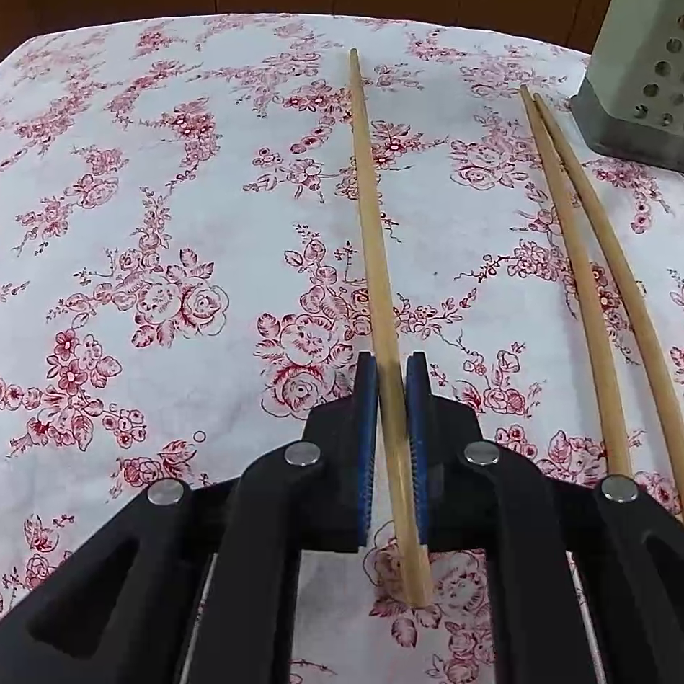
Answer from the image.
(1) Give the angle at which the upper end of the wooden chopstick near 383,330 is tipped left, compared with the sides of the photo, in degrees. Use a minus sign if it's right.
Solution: 7
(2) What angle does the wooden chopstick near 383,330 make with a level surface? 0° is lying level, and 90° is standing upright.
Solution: 0 degrees
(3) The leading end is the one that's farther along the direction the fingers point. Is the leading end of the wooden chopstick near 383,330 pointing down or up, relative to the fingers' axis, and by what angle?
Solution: 37 degrees up
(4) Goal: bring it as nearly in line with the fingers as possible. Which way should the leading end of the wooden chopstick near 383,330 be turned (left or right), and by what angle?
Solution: turn it 8 degrees right
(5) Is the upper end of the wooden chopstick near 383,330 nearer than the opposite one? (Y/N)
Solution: N
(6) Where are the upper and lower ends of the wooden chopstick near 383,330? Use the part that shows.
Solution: 353,48 and 417,608
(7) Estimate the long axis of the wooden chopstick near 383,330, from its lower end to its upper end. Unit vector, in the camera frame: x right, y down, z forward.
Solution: [-0.05, -0.89, 0.46]
